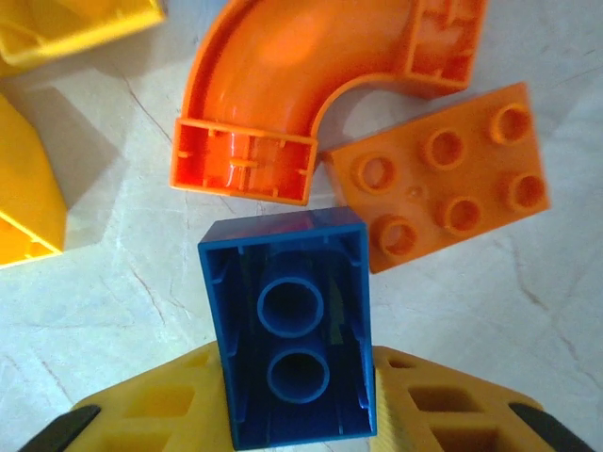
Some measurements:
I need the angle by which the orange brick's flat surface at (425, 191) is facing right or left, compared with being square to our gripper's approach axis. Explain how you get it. Normal (right, down, forward): x=0.09, y=0.17, z=-0.98
Fingers: x=-0.01, y=-0.44, z=0.90
Result: Right by 5 degrees.
